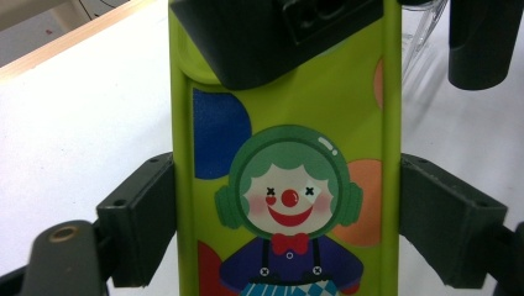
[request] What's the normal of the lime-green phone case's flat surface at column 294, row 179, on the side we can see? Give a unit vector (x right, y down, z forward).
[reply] x=0.00, y=0.04, z=-1.00
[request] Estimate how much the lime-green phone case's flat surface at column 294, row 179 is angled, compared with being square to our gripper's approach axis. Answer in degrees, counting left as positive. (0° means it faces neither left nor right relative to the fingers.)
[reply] 0
